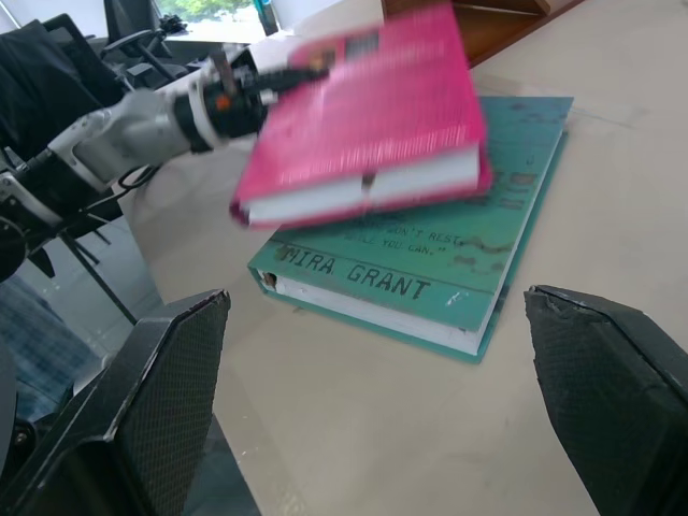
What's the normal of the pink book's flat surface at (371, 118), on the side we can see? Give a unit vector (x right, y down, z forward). x=-0.30, y=-0.65, z=-0.69
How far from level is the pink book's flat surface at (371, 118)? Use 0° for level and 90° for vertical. 2°
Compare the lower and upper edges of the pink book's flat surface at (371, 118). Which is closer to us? Lower
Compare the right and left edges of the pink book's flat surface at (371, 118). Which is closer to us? Right
